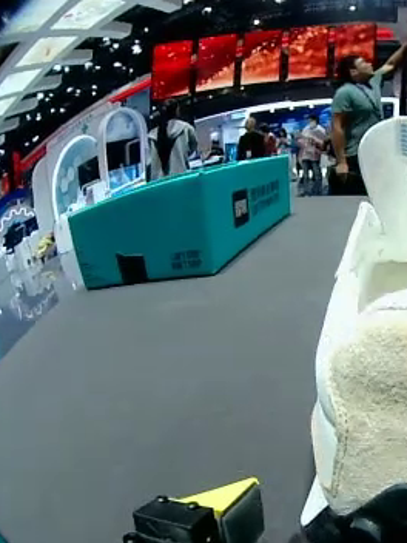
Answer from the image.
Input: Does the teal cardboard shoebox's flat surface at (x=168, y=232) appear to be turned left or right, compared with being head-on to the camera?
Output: Left
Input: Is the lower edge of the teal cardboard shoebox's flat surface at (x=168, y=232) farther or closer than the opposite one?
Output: Farther
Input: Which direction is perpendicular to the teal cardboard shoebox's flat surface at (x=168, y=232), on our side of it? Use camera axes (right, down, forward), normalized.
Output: (-0.45, 0.39, -0.80)
